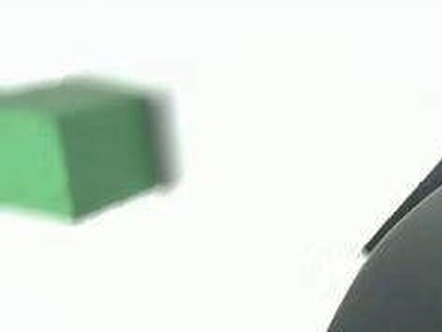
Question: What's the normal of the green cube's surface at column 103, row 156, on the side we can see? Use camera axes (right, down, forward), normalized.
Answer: x=0.76, y=0.13, z=-0.64

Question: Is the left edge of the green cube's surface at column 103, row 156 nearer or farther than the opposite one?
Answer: nearer

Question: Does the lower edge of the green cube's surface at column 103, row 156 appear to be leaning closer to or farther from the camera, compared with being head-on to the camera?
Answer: farther

